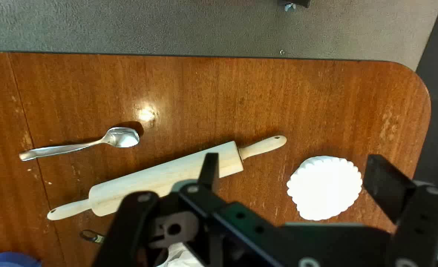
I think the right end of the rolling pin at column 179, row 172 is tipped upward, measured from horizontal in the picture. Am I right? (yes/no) Yes
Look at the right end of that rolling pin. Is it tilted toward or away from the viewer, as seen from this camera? Toward
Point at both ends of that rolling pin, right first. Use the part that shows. column 286, row 139 and column 46, row 213
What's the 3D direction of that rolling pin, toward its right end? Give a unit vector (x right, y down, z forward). x=0.94, y=-0.30, z=-0.17
